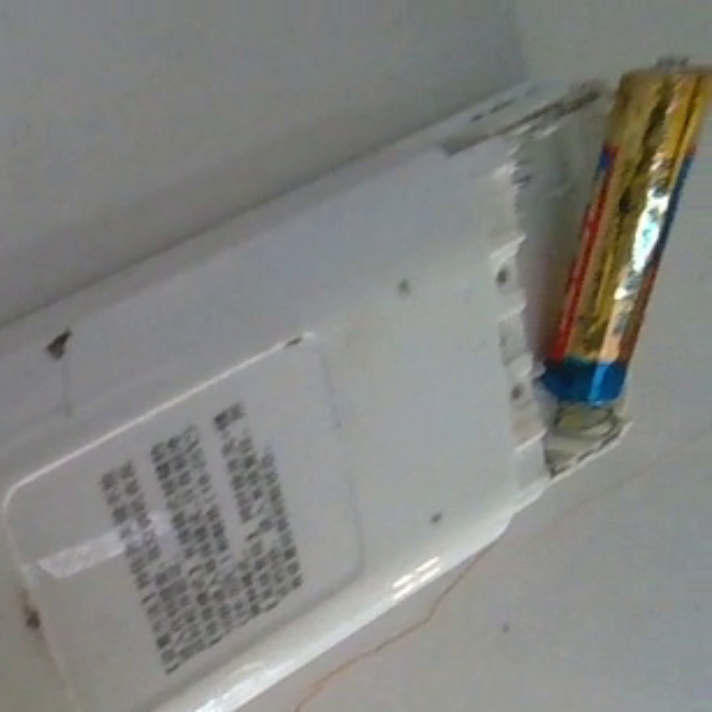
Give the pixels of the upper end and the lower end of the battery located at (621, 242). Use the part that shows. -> (674, 60) and (577, 401)
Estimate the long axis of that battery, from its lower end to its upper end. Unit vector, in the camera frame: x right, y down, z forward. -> (0.15, -0.99, -0.04)
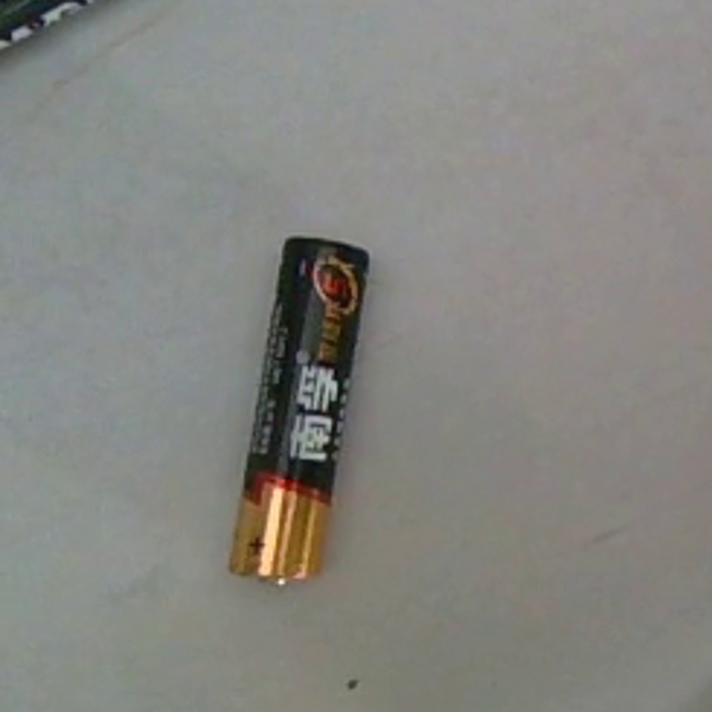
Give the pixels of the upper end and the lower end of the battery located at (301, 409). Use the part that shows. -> (328, 240) and (273, 582)
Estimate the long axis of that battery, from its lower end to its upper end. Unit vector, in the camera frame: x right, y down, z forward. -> (0.14, -0.99, 0.04)
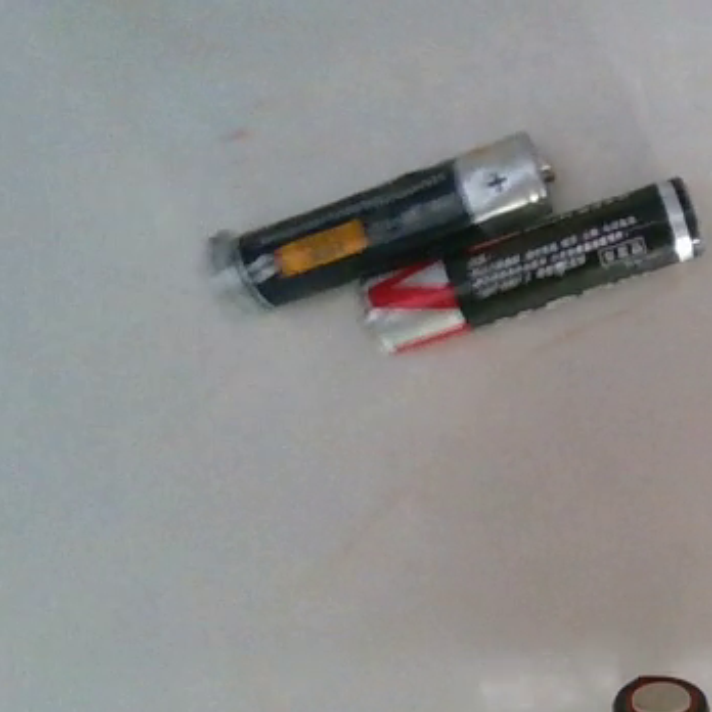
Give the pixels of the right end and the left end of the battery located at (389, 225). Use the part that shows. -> (550, 167) and (217, 288)
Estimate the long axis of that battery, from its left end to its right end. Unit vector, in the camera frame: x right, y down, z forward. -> (0.89, -0.36, -0.28)
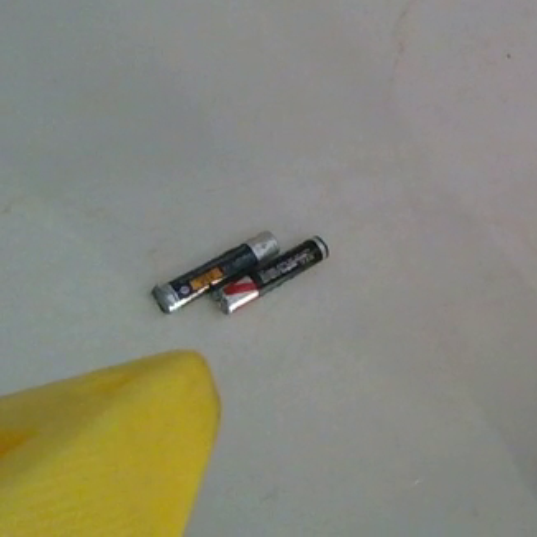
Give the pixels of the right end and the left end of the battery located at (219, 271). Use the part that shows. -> (277, 241) and (157, 302)
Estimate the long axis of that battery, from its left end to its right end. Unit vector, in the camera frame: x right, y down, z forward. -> (0.82, -0.45, 0.36)
